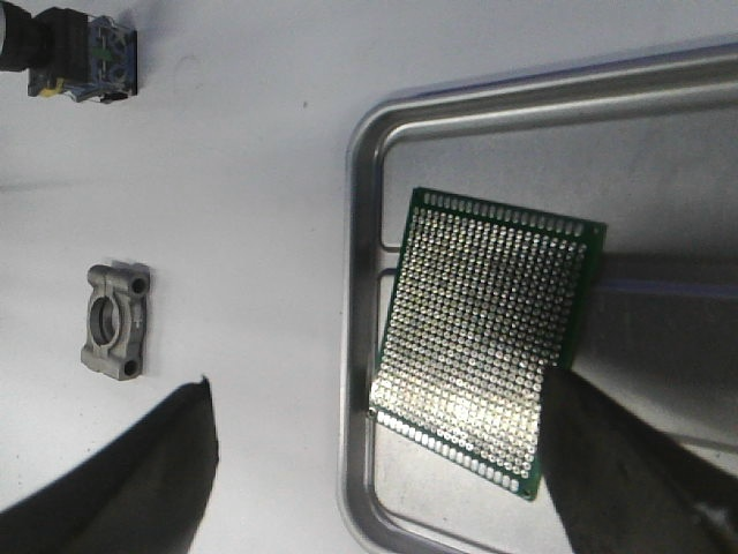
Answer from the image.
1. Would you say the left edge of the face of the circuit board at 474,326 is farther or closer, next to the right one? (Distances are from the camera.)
farther
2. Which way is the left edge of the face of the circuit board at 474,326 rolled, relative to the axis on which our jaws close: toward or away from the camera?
away
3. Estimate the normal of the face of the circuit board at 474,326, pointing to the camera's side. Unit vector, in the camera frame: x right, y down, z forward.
[-0.59, 0.02, -0.81]
